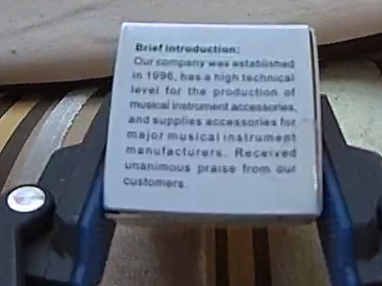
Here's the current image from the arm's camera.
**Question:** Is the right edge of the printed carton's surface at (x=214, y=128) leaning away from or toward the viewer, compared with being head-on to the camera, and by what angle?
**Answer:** 2 degrees toward the viewer

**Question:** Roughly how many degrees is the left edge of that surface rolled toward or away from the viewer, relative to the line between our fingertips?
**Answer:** 2 degrees away from the viewer

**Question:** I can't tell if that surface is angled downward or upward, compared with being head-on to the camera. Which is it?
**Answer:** Upward

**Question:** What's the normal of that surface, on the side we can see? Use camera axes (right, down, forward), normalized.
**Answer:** [-0.08, -0.23, -0.97]

